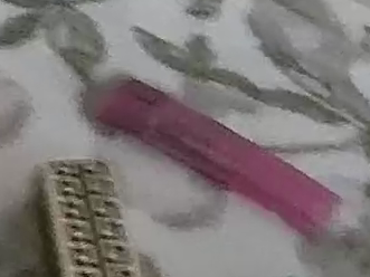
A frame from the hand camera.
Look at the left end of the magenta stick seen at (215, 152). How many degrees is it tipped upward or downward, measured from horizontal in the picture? upward by 30 degrees
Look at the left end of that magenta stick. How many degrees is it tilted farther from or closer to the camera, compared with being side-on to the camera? closer to the camera by 3 degrees
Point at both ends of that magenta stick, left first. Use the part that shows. (94, 88) and (331, 224)
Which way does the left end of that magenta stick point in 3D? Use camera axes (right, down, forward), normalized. [-0.86, -0.50, -0.01]
